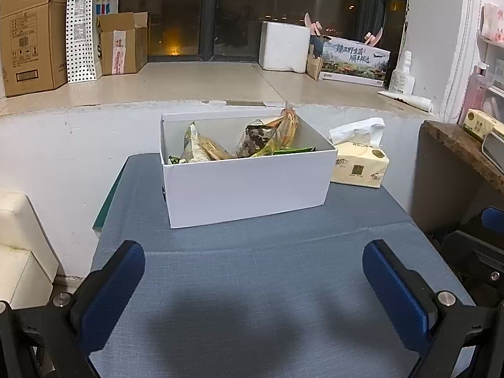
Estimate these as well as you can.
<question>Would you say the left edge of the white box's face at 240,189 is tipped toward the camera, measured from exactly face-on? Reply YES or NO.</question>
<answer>YES</answer>
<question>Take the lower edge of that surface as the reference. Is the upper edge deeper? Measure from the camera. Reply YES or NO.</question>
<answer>NO</answer>
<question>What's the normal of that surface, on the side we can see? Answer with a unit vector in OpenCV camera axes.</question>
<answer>x=0.31, y=0.60, z=-0.74</answer>
